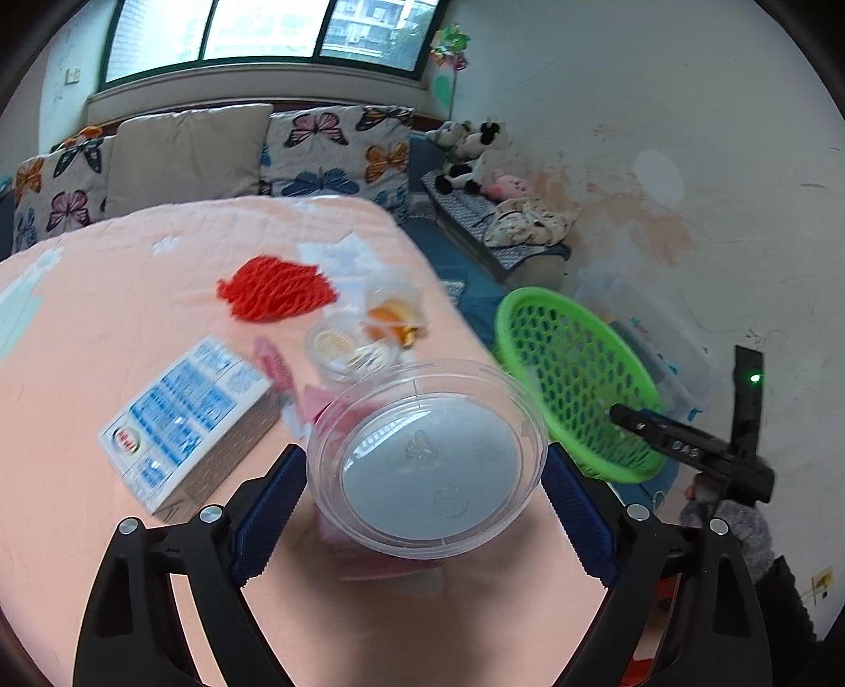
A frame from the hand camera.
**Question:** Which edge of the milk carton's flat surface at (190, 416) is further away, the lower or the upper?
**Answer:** The upper edge

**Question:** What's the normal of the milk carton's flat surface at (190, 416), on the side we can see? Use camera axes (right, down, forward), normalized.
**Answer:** [0.28, -0.68, -0.68]

